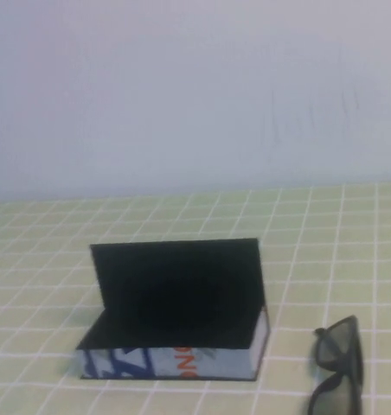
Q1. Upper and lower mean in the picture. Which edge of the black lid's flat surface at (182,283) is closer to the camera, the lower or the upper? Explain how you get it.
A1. Normal (right, down, forward): x=-0.27, y=0.27, z=-0.92
Result: The upper edge

